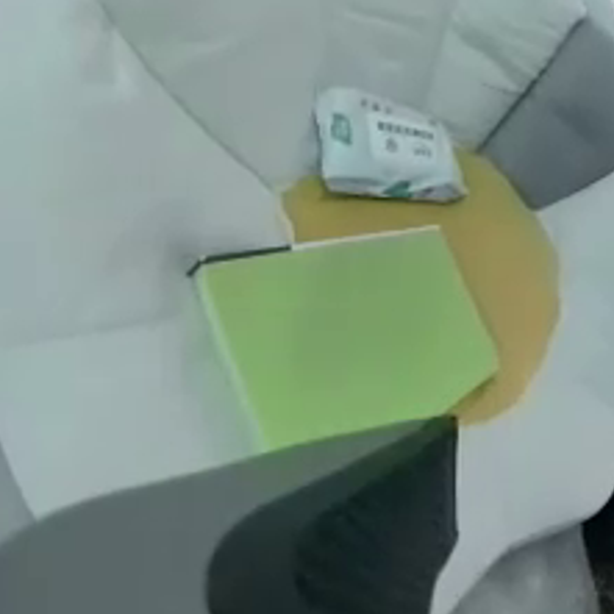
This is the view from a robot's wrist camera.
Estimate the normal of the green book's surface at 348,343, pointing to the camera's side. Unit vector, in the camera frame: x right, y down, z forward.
(0.46, -0.26, -0.85)
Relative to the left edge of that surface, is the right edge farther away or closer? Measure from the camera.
farther away
